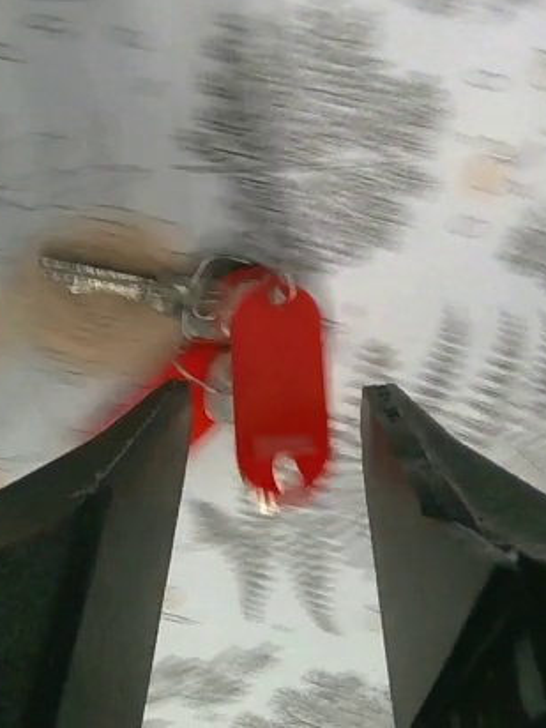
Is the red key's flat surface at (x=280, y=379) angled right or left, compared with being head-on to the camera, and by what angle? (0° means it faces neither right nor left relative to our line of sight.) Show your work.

Normal (right, down, forward): [0.21, -0.04, -0.98]
Result: Right by 13 deg.

